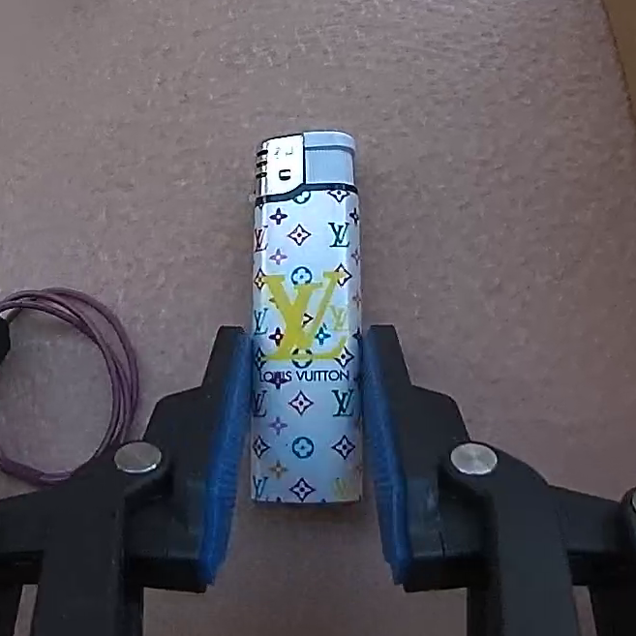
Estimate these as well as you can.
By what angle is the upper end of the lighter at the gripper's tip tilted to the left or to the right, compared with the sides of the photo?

To the right by 1 degree

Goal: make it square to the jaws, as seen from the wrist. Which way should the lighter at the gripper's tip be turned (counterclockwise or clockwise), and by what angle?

Turn it counterclockwise by 1 degree

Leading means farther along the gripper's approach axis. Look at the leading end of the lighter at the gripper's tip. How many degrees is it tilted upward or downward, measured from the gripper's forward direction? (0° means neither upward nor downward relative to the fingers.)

Upward by 53 degrees

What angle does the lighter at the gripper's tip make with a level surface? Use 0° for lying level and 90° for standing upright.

2 degrees

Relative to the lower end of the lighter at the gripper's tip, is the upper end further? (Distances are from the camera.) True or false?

True

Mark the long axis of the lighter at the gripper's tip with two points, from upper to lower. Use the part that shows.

<308, 131> and <300, 504>

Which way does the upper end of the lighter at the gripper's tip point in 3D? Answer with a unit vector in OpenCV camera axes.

(0.01, -0.99, 0.17)

